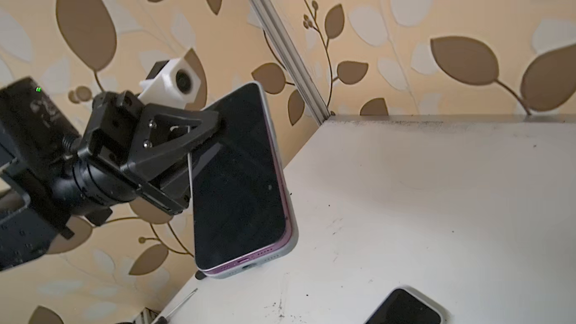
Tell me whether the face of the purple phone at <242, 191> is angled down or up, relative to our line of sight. Up.
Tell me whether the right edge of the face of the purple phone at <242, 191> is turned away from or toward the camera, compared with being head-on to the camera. Toward.
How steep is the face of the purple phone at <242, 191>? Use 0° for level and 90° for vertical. 21°.
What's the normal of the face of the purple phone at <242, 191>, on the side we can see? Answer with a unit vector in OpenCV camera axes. (-0.38, -0.59, -0.71)
